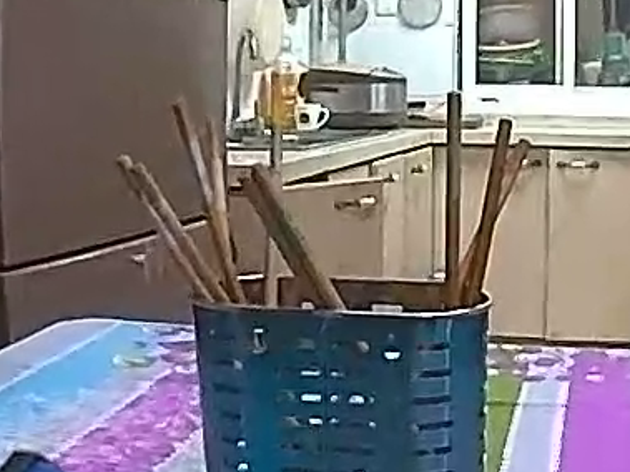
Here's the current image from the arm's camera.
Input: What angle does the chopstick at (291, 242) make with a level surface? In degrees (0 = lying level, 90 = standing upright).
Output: 58 degrees
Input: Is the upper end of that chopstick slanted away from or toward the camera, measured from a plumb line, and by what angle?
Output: Toward by 14 degrees
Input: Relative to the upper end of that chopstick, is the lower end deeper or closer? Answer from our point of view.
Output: Deeper
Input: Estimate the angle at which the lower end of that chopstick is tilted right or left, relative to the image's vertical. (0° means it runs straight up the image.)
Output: Right by 32 degrees
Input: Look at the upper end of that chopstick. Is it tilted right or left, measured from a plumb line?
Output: Left
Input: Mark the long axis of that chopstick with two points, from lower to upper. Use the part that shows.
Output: (336, 314) and (247, 170)
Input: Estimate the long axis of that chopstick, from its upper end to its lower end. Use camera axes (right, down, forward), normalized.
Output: (0.48, 0.79, 0.37)
